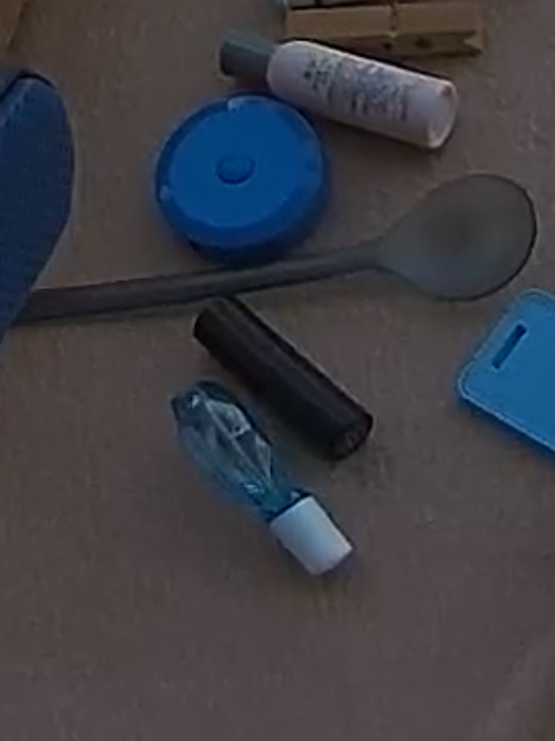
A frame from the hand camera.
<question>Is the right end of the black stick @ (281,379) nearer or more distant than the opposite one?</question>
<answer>nearer</answer>
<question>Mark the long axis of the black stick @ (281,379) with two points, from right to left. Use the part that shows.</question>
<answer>(361,449) and (202,306)</answer>
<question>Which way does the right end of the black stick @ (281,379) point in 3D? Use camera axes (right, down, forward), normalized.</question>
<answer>(0.68, 0.64, -0.37)</answer>
